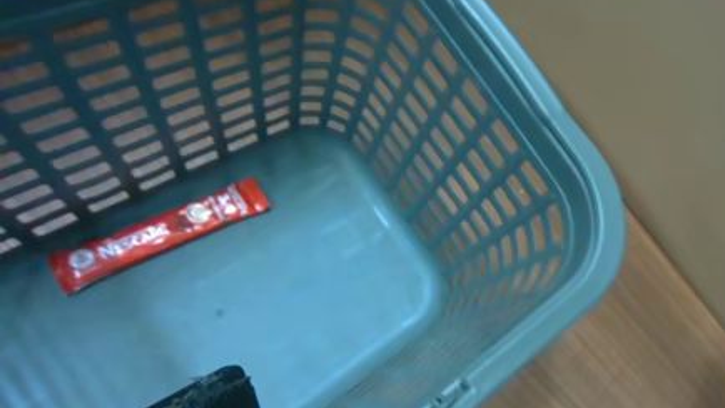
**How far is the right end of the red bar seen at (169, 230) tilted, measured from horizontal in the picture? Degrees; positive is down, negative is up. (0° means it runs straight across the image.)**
-22

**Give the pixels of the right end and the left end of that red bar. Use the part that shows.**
(264, 191) and (55, 277)

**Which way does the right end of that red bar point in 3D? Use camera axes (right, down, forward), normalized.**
[0.85, -0.42, 0.31]

